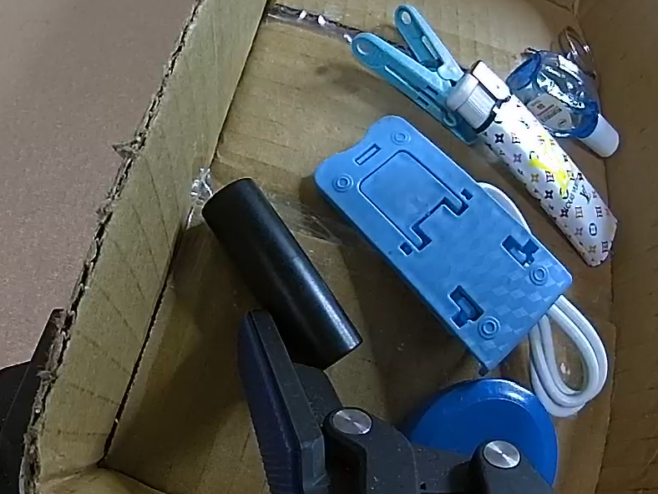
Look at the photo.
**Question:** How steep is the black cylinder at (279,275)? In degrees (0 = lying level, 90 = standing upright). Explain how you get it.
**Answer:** Ends: upper (220,189); lower (337,360)
Axis, lower to upper (right, down, forward): x=-0.59, y=-0.80, z=0.15
Up: x=0.28, y=-0.34, z=-0.90
Result: 1 degree.

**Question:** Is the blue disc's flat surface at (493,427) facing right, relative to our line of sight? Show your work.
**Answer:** Normal (right, down, forward): x=0.17, y=-0.24, z=-0.96
Result: Yep.

